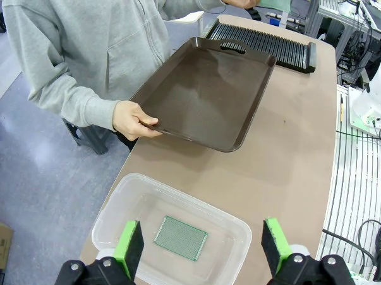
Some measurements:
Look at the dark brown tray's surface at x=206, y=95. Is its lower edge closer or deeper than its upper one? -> Closer
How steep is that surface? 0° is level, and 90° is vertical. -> 8°
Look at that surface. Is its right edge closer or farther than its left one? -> Closer
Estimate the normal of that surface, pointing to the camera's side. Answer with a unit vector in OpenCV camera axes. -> x=-0.16, y=-0.56, z=-0.81
